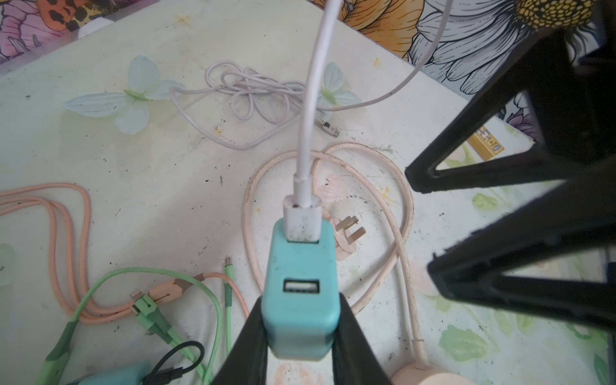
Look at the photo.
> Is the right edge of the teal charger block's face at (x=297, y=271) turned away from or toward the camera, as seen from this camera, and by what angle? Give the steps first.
Normal (right, down, forward): (0.05, -0.66, -0.75)
Result: away by 1 degree
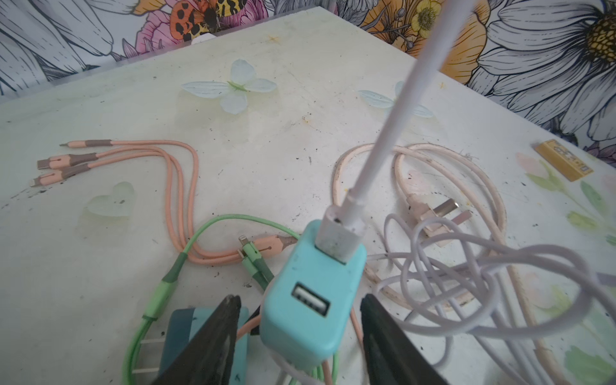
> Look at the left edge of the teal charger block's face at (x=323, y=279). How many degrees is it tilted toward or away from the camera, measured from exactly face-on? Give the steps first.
Normal (right, down, forward): (0.12, -0.58, -0.81)
Result: toward by 11 degrees
